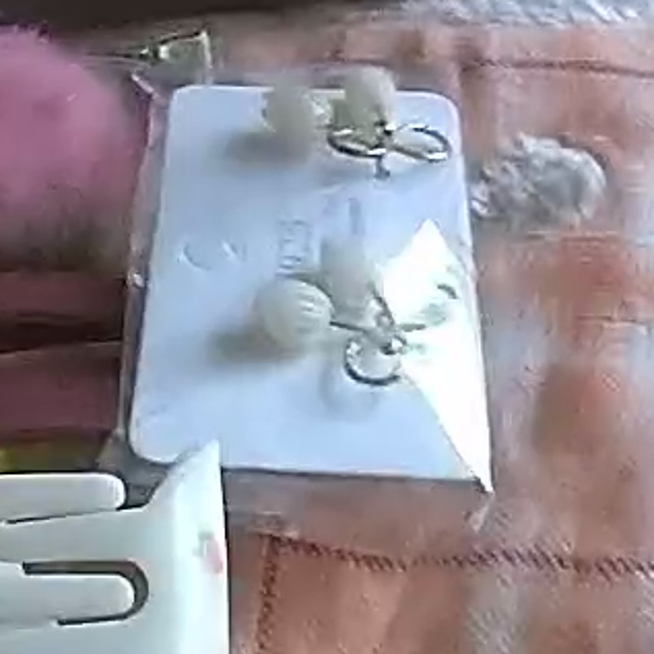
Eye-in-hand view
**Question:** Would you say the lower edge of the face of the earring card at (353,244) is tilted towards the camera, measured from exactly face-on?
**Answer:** yes

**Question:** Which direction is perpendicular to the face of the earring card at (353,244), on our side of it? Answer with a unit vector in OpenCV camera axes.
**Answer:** (0.00, -0.62, -0.79)

